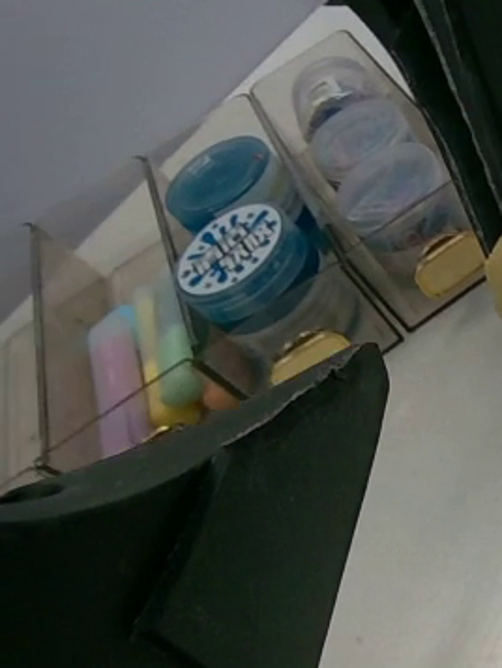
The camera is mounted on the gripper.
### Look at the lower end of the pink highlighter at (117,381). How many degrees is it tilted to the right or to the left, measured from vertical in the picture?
8° to the right.

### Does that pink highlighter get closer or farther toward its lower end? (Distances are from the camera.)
Closer.

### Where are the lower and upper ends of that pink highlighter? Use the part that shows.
(127,452) and (107,310)

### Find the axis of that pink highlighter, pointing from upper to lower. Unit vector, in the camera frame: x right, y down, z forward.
[0.20, 0.60, -0.78]

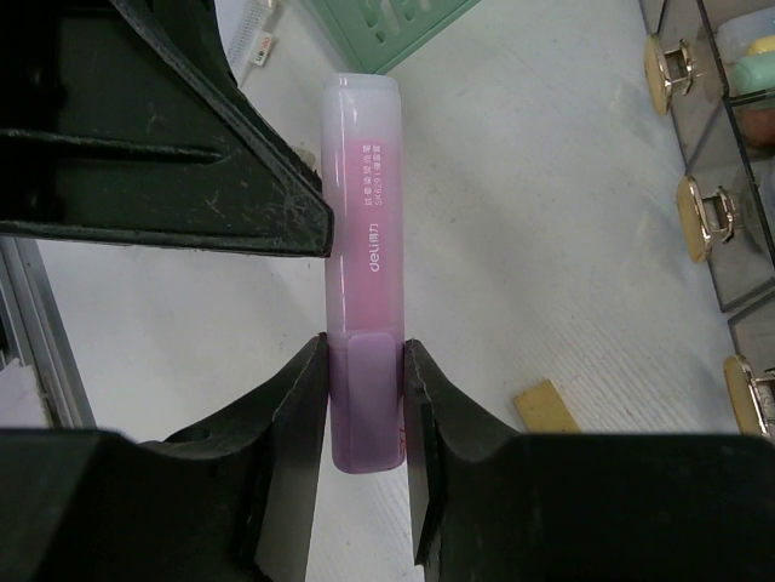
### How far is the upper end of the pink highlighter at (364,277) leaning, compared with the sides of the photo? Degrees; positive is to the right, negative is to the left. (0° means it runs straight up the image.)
-1

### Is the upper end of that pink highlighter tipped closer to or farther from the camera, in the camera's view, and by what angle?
3° farther from the camera.

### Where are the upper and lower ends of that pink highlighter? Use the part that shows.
(362,74) and (366,473)

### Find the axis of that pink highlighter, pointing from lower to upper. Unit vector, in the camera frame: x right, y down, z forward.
[-0.01, -1.00, 0.01]

